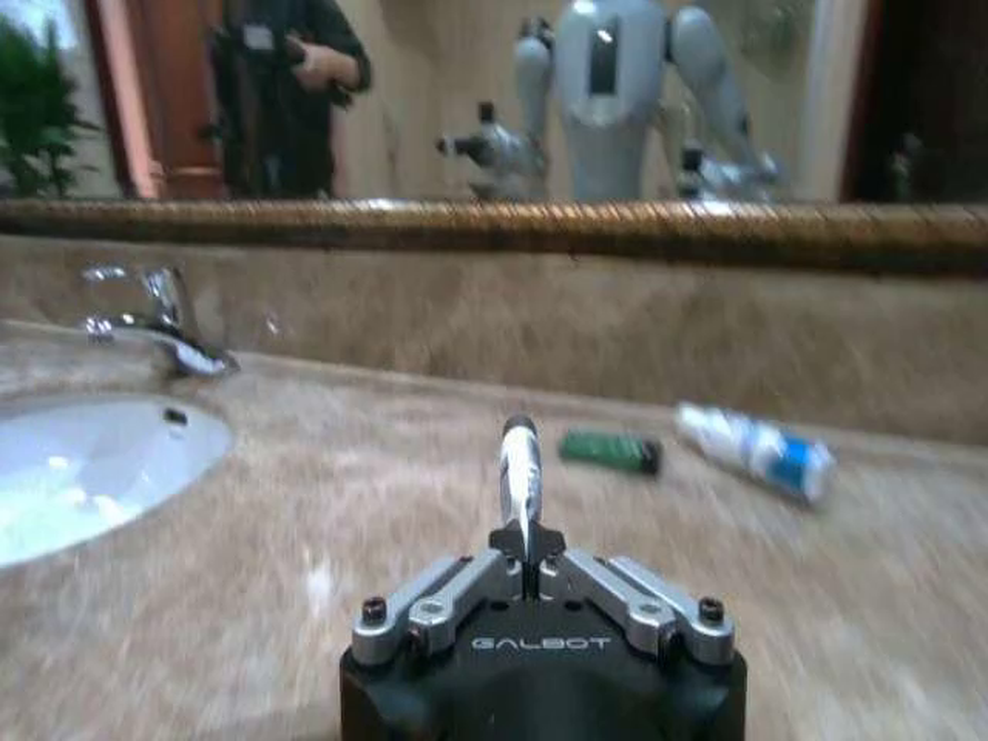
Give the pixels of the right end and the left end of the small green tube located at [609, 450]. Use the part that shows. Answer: [661, 459] and [559, 442]
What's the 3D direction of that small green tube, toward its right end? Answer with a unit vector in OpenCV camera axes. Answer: (0.88, 0.07, -0.48)
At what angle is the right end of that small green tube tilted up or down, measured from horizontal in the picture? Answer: down by 10 degrees
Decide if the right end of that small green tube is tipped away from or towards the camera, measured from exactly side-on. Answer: towards
